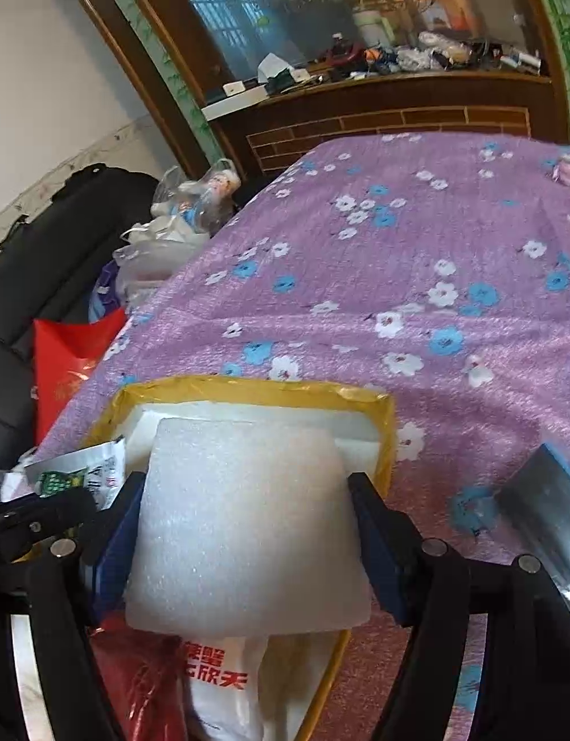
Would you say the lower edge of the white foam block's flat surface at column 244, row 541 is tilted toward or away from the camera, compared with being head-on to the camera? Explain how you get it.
Normal (right, down, forward): [0.13, -0.68, -0.72]
Result: toward
